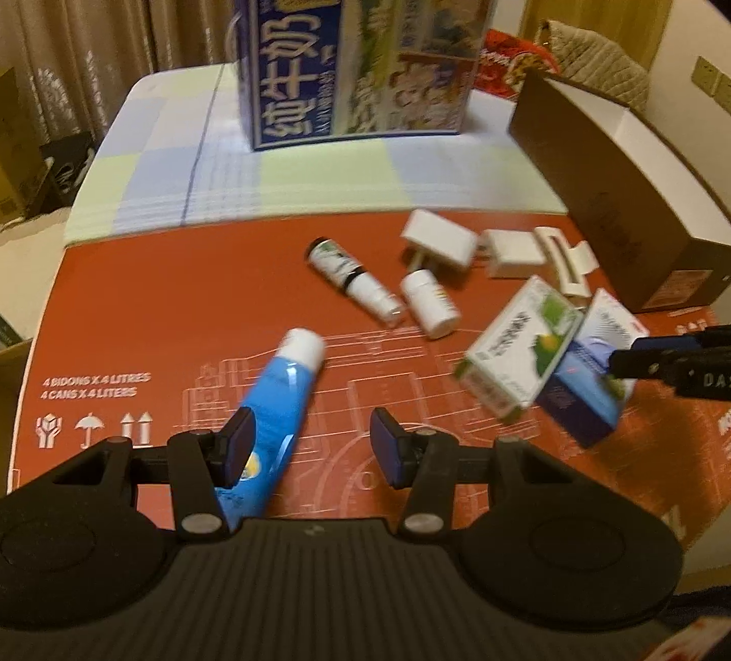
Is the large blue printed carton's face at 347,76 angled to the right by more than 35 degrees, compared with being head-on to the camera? No.
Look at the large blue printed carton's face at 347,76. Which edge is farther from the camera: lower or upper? The lower edge.
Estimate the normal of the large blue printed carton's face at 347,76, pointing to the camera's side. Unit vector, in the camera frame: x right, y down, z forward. [0.36, 0.83, -0.43]
